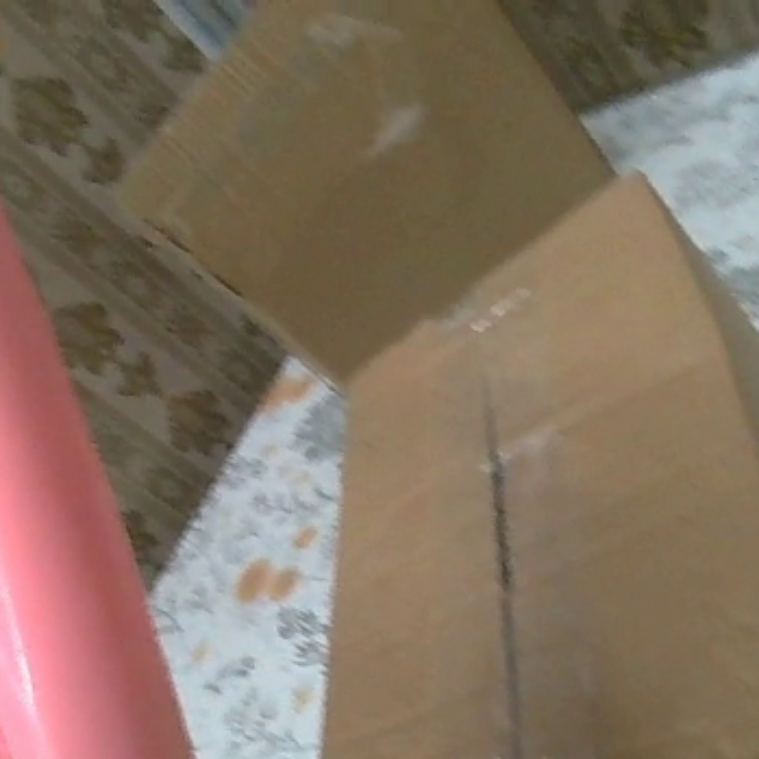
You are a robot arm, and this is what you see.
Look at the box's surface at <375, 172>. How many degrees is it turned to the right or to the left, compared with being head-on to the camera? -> 29° right
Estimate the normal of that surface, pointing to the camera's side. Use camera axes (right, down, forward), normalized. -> (0.48, 0.28, -0.83)
